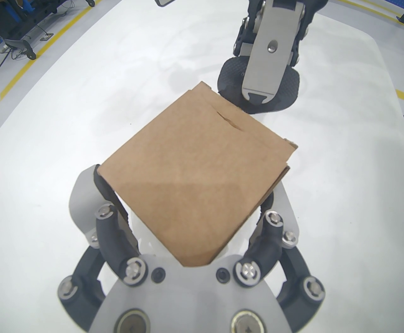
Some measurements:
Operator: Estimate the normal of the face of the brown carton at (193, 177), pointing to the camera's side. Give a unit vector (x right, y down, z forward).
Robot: [0.07, -0.37, -0.93]
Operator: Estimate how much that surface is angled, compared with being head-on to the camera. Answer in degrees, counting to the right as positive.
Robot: 1
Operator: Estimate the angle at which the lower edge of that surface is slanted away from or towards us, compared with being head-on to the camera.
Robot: 18° towards us
